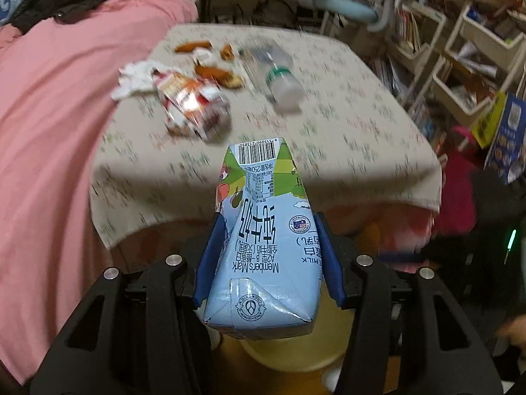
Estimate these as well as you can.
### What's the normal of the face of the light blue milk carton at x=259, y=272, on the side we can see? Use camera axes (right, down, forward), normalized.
(-0.08, -0.71, -0.70)

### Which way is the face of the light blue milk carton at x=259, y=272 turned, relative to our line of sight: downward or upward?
Upward.

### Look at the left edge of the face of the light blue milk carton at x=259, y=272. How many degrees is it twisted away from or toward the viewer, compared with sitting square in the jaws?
Away from the viewer by 5 degrees.

